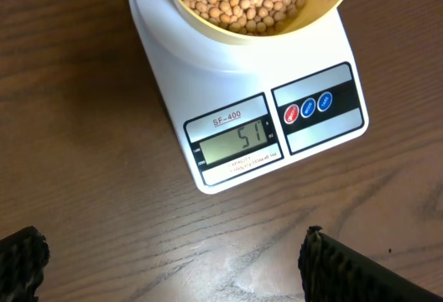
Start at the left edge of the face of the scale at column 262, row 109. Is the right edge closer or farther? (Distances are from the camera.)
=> Farther
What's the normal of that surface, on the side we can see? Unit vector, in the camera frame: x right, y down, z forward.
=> x=0.25, y=0.12, z=-0.96
